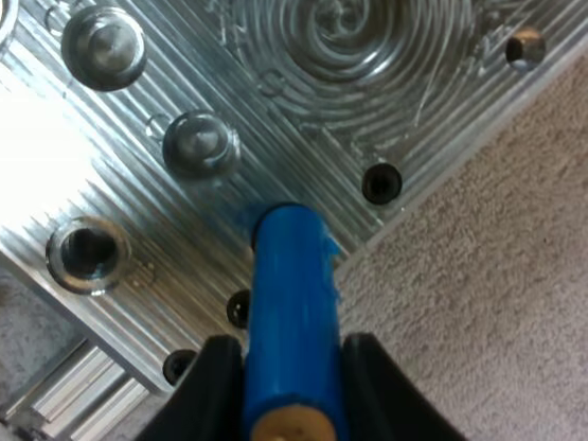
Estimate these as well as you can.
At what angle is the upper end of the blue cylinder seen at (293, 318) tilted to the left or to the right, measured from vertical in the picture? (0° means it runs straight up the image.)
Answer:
2° left.
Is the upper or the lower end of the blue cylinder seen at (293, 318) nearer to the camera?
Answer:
Lower.
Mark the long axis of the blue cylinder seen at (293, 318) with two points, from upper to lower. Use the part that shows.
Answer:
(288, 205) and (297, 440)
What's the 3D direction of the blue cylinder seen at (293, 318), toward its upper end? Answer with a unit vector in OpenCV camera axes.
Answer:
(-0.02, -0.43, 0.90)
